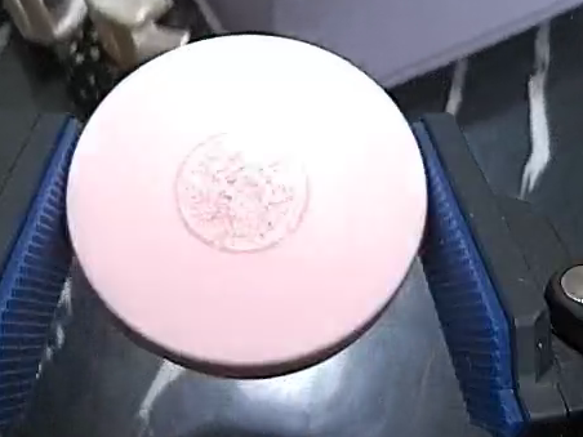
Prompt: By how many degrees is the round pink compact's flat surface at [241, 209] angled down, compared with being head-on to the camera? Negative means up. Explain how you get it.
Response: Normal (right, down, forward): (-0.01, -0.29, -0.96)
Result: -18

